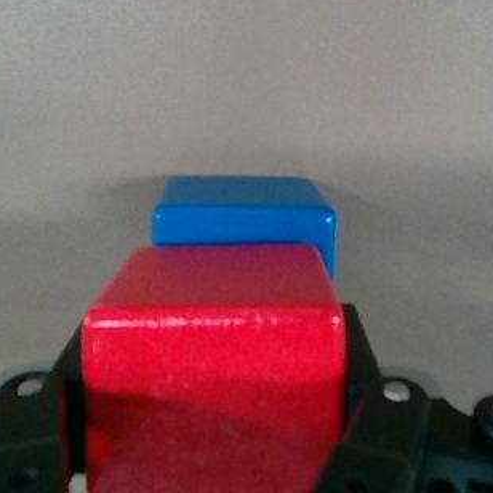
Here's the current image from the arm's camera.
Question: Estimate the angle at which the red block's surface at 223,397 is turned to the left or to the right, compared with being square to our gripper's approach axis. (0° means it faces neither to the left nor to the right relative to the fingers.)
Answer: 2° to the right.

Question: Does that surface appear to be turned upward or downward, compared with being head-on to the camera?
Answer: Downward.

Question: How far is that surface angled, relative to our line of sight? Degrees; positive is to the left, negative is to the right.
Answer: 2

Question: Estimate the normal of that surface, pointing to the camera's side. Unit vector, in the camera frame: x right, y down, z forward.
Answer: x=0.00, y=0.27, z=-0.96

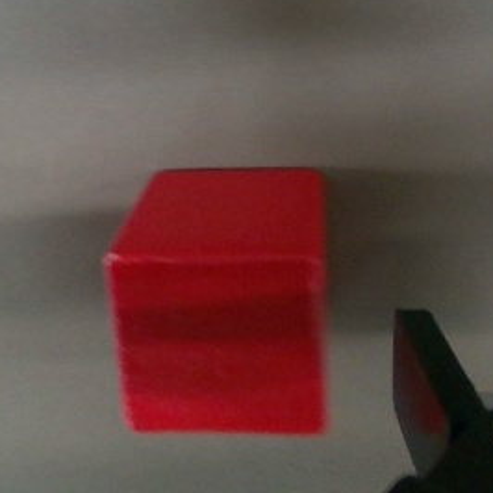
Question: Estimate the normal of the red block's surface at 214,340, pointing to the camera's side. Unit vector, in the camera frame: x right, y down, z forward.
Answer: x=-0.10, y=0.46, z=-0.88

